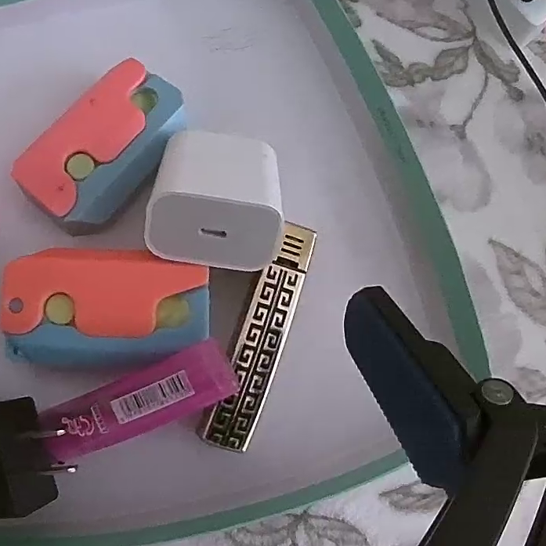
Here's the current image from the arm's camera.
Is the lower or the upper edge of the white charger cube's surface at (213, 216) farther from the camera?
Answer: Lower.
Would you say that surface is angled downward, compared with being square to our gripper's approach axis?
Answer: Yes.
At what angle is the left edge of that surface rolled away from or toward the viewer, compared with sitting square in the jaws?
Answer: 11° away.
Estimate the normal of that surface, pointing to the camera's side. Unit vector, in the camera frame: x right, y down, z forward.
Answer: (0.04, 0.66, -0.75)
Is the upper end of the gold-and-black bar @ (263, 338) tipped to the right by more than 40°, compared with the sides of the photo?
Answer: No.
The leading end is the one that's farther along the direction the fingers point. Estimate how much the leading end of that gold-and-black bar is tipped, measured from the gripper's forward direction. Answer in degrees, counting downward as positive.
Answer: -50
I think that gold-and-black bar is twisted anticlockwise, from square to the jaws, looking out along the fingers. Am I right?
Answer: No.
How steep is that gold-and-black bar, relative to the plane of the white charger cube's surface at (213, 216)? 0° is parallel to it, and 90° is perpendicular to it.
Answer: 52°.
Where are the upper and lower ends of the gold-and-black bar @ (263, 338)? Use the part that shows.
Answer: (295, 224) and (225, 450)
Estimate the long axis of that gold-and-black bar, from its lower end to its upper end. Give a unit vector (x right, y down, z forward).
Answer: (0.25, -0.94, 0.24)
